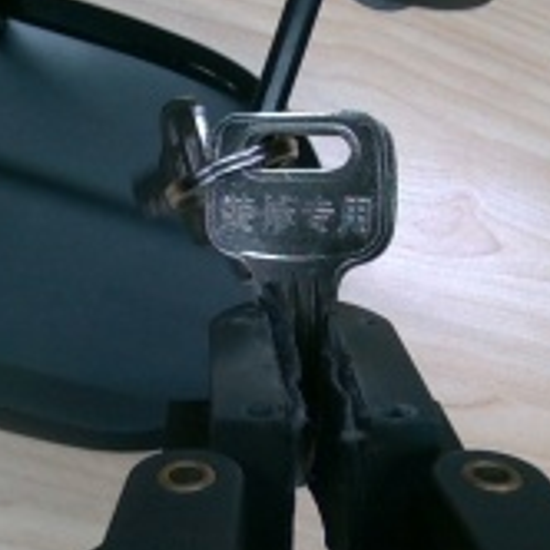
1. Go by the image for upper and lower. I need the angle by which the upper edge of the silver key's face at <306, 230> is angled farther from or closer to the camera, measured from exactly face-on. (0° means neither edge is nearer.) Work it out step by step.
Normal (right, down, forward): x=0.01, y=0.18, z=-0.98
Result: closer to the camera by 7°
